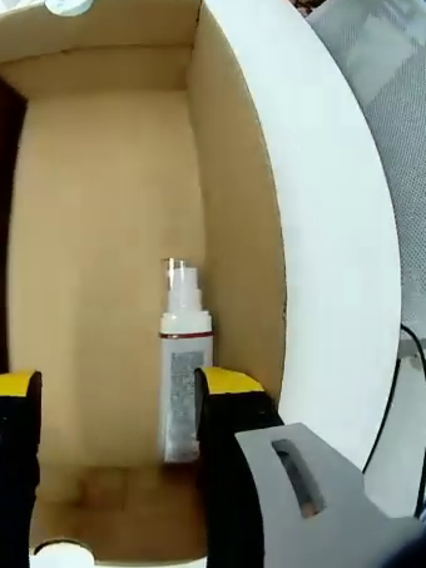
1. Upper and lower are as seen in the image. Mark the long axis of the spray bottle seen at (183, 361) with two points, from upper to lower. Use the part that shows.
(186, 258) and (172, 462)
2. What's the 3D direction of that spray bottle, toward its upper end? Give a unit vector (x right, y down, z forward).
(-0.01, -1.00, 0.09)
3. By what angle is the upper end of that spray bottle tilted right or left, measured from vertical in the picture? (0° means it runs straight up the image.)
Right by 4°.
